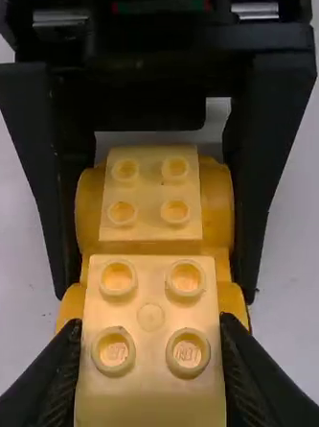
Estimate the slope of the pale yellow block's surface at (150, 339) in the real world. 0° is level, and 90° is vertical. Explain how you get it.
Normal (right, down, forward): [-0.01, -0.51, -0.86]
Up: [-0.05, -0.52, -0.85]
Result: 2°

